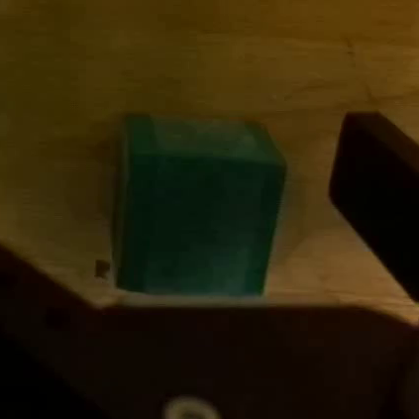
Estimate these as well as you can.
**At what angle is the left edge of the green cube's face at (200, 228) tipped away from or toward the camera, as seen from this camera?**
toward by 7 degrees

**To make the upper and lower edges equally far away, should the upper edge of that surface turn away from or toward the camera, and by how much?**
turn it away from the camera by 26 degrees

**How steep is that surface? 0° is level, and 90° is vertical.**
3 degrees

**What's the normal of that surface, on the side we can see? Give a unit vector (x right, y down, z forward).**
[0.13, 0.41, -0.90]

